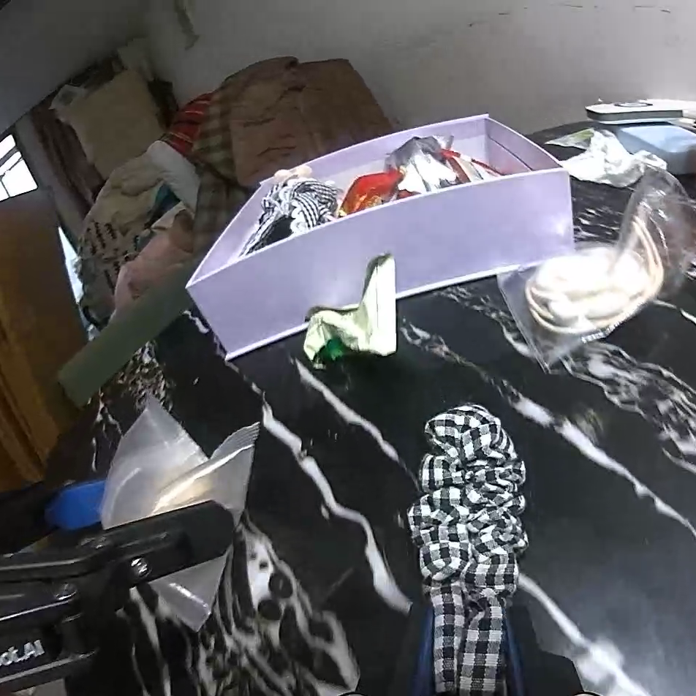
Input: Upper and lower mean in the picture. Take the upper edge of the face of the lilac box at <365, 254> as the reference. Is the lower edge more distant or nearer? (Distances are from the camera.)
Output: More distant
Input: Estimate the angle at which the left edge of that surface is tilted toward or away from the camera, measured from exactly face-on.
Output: 1° away from the camera
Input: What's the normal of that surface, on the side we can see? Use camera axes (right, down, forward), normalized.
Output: [-0.02, 0.59, -0.81]
